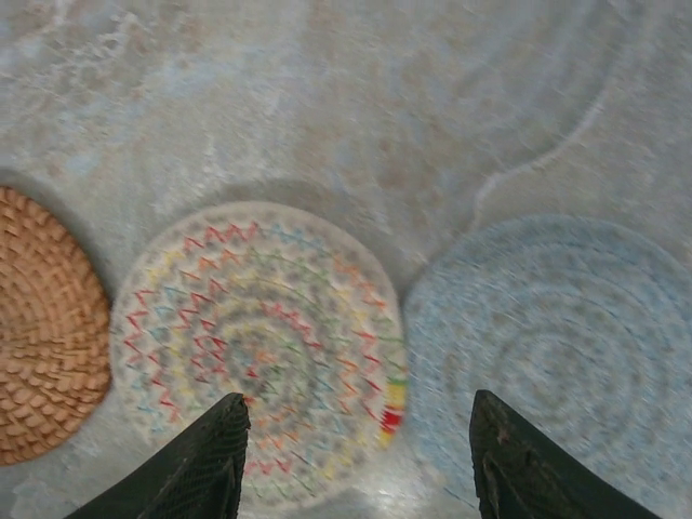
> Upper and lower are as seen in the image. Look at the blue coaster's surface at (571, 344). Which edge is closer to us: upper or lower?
The upper edge.
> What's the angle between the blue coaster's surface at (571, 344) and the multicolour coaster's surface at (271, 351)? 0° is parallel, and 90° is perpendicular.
1 deg.
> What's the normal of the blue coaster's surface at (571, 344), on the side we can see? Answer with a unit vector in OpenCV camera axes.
(-0.12, 0.09, -0.99)
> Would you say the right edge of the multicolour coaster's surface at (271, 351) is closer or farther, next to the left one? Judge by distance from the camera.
Closer.
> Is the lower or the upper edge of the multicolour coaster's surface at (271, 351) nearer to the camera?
The upper edge.
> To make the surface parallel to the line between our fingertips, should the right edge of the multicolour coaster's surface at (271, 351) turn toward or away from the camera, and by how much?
Turn it away from the camera by 4 deg.
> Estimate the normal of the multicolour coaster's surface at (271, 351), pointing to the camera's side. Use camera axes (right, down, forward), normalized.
(-0.10, 0.10, -0.99)
